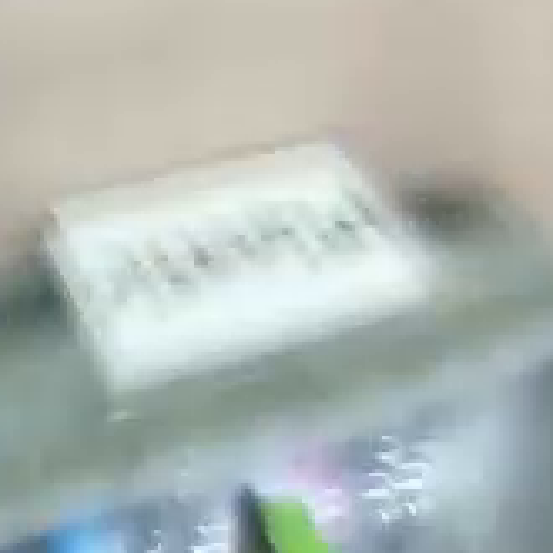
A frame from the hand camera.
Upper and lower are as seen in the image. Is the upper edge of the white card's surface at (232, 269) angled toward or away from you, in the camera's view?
Away from me.
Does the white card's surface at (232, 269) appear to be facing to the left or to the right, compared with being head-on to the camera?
To the right.
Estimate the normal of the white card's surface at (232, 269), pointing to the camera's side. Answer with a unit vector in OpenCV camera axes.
x=0.12, y=-0.75, z=-0.65
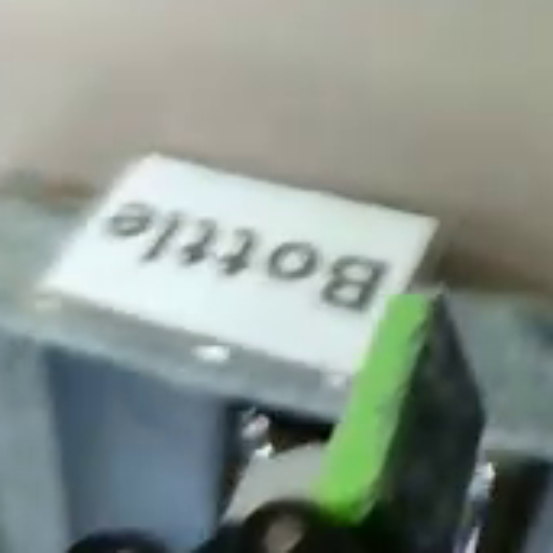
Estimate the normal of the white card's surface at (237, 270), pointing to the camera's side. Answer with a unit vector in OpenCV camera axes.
x=-0.09, y=-0.74, z=-0.67
